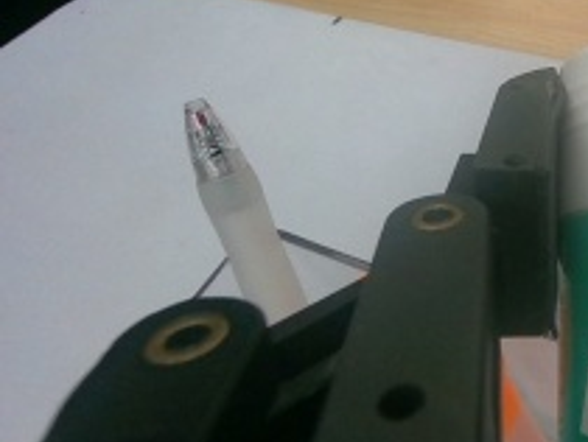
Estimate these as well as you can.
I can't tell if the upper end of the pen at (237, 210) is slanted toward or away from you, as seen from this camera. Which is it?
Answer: toward
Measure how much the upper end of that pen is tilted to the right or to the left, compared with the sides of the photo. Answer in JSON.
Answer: {"direction": "left", "degrees": 23}
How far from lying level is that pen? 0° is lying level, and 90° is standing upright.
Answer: 58 deg
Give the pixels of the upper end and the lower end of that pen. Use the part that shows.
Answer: (191, 101) and (283, 316)
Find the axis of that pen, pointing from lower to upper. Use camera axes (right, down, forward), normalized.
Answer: [-0.35, -0.89, -0.30]
